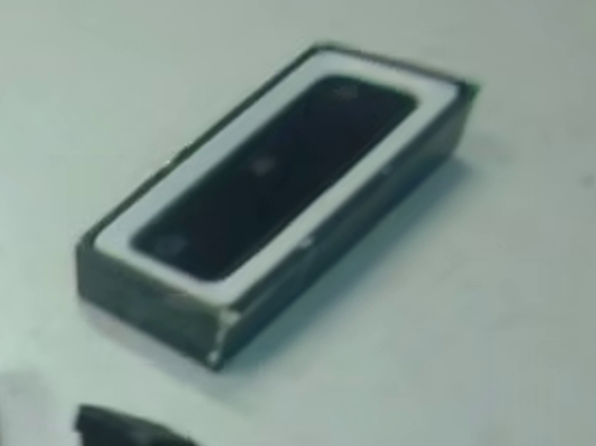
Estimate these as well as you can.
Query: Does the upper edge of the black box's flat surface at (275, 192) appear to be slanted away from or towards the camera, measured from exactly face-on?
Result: Away.
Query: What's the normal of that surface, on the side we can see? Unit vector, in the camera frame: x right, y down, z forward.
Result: [0.17, -0.73, -0.66]
